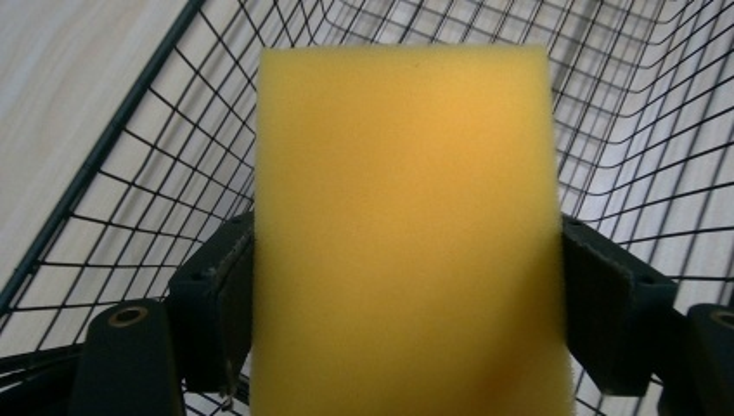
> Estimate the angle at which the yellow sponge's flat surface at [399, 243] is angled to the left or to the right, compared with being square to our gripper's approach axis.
Right by 1°.
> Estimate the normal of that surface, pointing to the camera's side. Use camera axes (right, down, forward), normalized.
x=0.01, y=-0.09, z=-1.00
